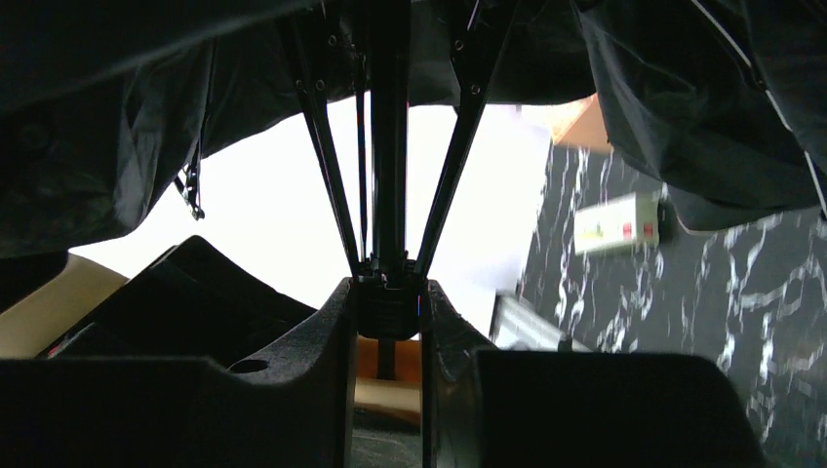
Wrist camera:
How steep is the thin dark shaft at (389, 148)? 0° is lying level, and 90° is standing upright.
10 degrees
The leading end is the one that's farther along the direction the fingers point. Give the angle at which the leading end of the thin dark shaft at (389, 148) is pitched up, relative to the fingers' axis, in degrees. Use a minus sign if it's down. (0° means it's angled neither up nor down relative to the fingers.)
59
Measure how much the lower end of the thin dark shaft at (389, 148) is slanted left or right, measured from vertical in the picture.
0 degrees
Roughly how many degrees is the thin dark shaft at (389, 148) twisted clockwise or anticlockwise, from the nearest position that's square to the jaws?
Clockwise by 2 degrees
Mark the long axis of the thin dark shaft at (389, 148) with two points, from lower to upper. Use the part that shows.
(388, 280) and (390, 0)
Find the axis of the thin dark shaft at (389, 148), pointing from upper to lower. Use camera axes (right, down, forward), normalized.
[-0.02, 0.95, 0.31]
